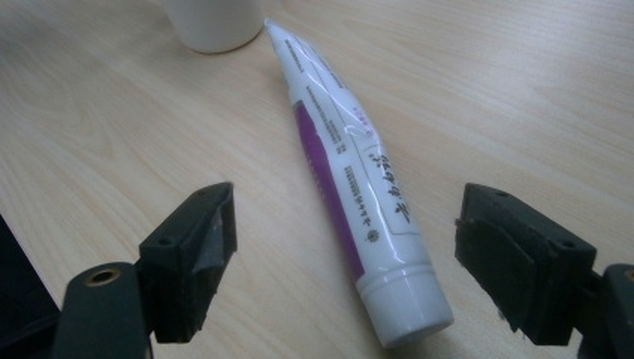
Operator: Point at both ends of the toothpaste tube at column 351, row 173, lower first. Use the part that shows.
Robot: column 423, row 337 and column 280, row 13
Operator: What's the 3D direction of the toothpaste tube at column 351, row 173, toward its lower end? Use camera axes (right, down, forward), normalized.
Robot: (0.29, 0.79, -0.54)
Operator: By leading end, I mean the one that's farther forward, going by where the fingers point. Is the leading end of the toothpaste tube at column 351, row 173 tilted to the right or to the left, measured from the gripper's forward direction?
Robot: to the left
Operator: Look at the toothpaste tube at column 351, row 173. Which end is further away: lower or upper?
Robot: the upper end
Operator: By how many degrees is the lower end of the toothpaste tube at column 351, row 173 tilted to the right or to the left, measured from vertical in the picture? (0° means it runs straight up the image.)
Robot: 24 degrees to the right
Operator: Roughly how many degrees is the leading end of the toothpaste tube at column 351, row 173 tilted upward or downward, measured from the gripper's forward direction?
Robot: 38 degrees upward
